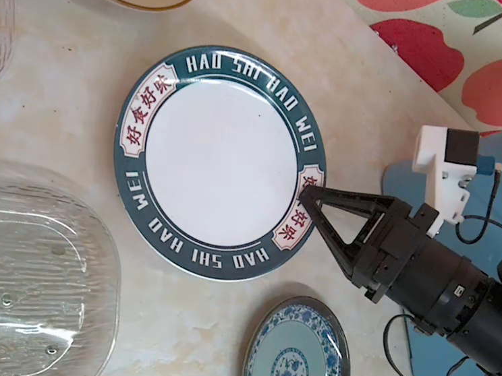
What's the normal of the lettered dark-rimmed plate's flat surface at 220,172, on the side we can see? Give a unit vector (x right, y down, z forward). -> x=0.29, y=-0.18, z=-0.94
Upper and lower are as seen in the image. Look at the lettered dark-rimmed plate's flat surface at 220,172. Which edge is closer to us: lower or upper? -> Lower
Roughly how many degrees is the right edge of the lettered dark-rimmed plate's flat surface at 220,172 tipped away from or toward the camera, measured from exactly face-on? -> Away by 13 degrees
